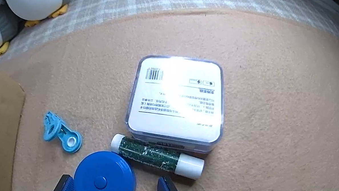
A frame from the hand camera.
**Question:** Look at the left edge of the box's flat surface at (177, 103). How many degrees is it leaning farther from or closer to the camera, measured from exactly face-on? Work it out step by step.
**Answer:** Normal (right, down, forward): [-0.04, -0.47, -0.88]
Result: 0°

